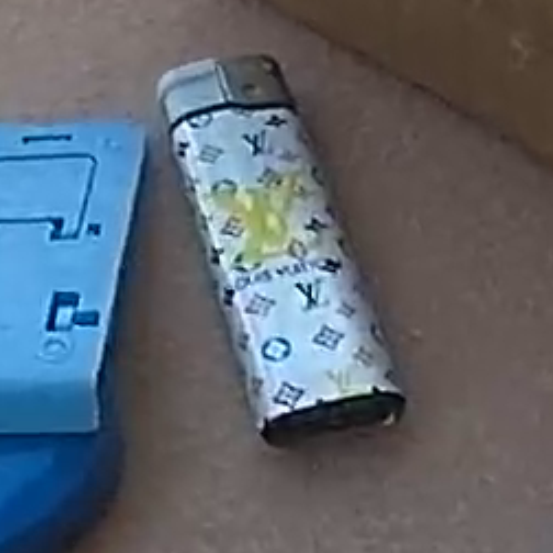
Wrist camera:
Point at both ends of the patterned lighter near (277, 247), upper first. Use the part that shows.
(208, 57) and (343, 438)
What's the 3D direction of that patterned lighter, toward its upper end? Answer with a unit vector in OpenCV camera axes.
[-0.25, -0.74, 0.62]
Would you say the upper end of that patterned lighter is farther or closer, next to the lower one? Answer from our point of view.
farther
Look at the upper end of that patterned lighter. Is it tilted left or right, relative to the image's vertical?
left
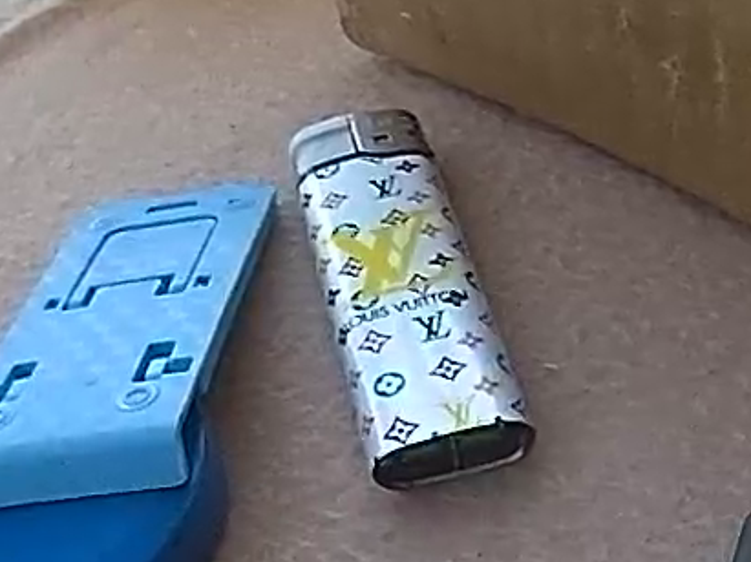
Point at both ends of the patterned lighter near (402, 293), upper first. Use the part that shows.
(348, 111) and (455, 478)
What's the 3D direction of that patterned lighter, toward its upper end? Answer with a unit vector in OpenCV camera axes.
[-0.18, -0.66, 0.72]
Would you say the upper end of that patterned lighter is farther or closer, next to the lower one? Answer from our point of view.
farther
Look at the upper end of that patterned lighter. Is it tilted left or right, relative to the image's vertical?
left
